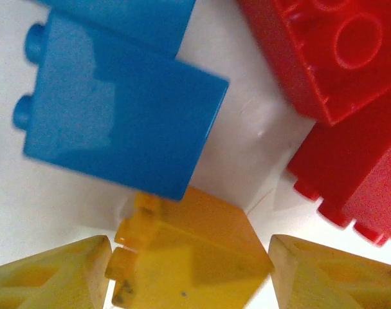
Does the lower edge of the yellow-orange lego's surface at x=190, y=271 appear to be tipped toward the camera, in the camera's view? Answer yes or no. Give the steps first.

Normal (right, down, forward): (0.08, 0.26, -0.96)
Result: No.

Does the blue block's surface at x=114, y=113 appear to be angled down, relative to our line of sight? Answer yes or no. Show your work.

Normal (right, down, forward): (0.13, 0.34, -0.93)
Result: Yes.

